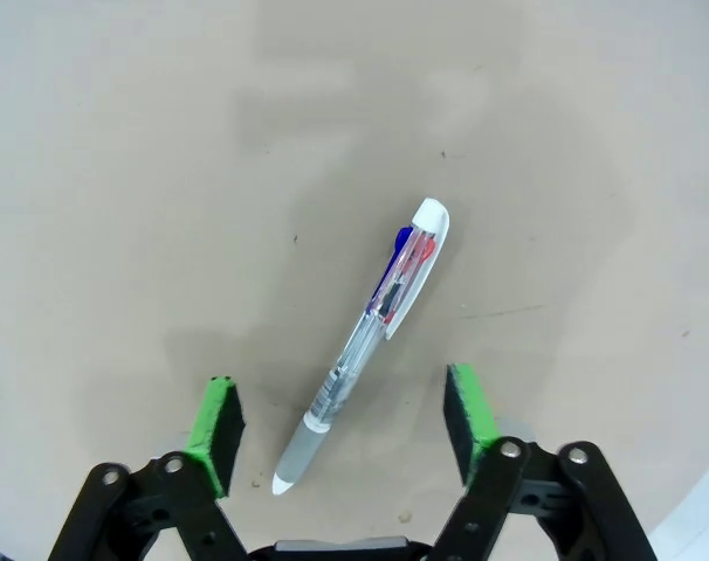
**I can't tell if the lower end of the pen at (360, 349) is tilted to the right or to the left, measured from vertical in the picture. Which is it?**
to the left

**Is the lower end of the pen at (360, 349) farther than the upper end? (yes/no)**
yes

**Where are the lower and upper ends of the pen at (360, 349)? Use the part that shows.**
(274, 493) and (442, 203)

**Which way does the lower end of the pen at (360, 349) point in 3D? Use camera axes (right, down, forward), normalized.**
x=-0.43, y=0.84, z=0.33

